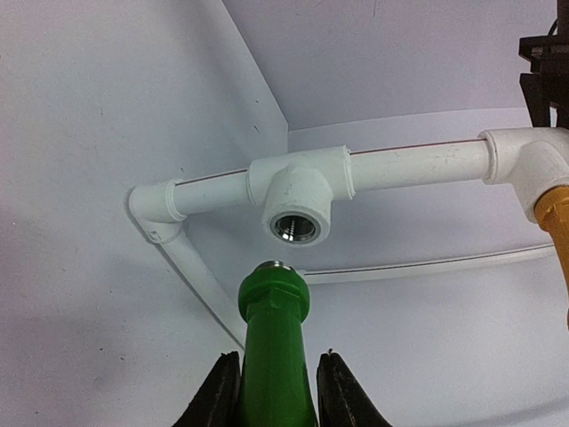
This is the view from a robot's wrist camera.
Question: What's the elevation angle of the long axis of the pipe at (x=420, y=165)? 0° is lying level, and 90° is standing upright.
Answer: 88°

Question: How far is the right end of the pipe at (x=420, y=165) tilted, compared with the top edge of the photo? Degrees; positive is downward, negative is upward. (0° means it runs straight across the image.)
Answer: -7

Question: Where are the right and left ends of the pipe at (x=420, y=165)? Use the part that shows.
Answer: (x=489, y=157) and (x=351, y=173)

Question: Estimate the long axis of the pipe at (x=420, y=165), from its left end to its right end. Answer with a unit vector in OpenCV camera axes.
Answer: (0.96, -0.11, -0.26)

